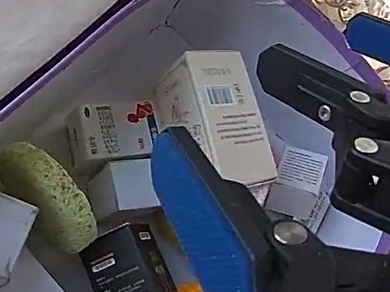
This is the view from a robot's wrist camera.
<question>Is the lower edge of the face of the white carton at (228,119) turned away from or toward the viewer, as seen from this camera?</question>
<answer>Toward the viewer</answer>
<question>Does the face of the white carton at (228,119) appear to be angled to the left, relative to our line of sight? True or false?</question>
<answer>False</answer>
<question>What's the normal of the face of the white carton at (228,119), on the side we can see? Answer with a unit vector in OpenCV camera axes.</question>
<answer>(0.56, -0.33, -0.76)</answer>
